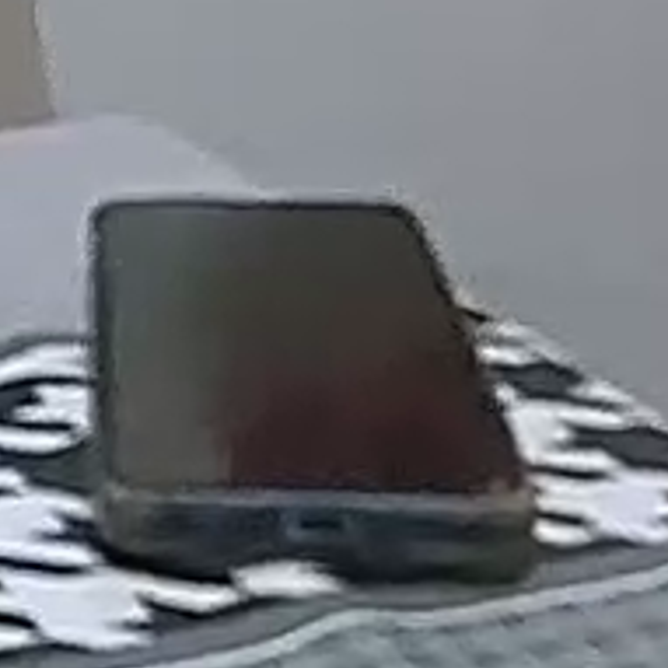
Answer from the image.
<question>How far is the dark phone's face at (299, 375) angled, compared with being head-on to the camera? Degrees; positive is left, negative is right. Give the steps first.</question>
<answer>Normal (right, down, forward): x=0.00, y=-0.93, z=-0.36
Result: 1</answer>
